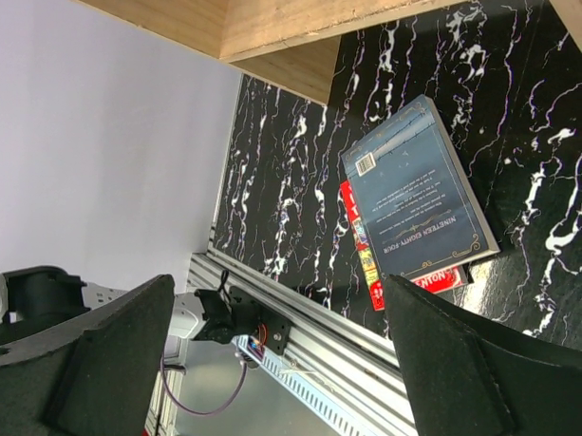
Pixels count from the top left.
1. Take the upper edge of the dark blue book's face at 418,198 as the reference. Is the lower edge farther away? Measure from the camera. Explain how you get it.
Normal (right, down, forward): x=-0.75, y=-0.10, z=-0.65
Result: no
